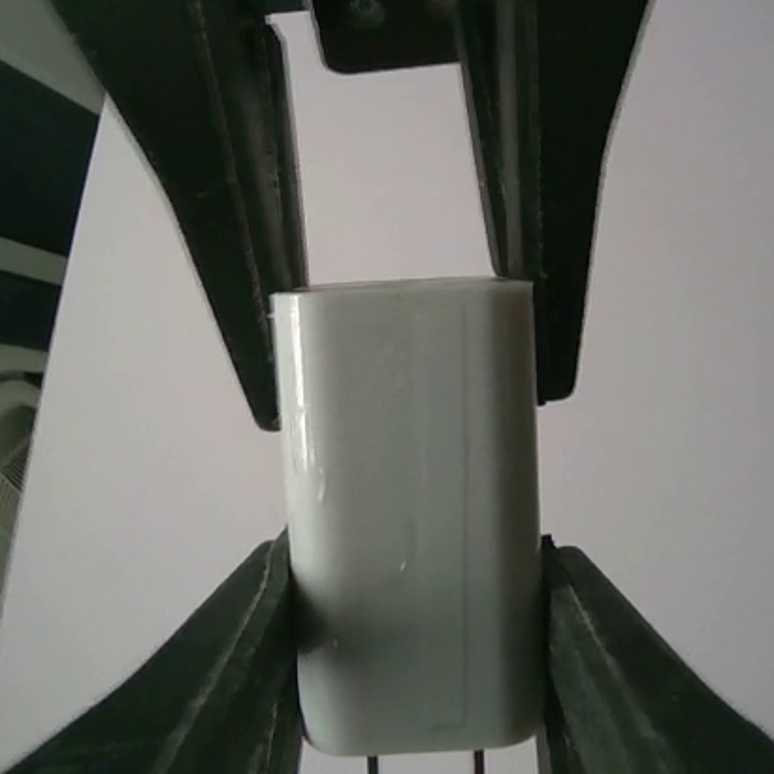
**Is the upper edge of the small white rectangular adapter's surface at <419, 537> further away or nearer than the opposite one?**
nearer

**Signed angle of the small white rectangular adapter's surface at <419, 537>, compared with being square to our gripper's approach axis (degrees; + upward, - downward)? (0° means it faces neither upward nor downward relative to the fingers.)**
22

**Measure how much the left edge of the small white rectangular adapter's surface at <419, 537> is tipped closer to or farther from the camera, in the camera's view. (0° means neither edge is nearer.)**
farther from the camera by 2 degrees

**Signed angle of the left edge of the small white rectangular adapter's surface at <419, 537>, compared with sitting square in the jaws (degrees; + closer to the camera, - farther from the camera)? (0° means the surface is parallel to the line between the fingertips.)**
-1

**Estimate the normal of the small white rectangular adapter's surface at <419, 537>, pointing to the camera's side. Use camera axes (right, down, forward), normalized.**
(-0.08, 0.14, -0.99)

